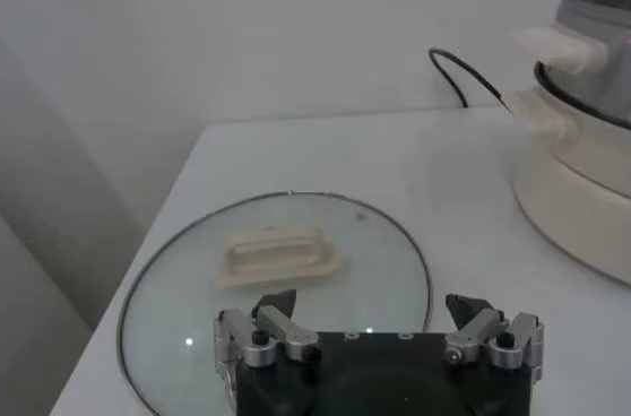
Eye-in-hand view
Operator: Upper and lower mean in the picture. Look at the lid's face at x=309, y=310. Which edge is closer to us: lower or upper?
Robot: the lower edge
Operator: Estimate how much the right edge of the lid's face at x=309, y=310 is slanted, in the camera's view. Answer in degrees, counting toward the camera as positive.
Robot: 6
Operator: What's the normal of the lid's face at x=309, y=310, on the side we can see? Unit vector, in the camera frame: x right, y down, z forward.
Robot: (-0.07, -0.78, -0.63)
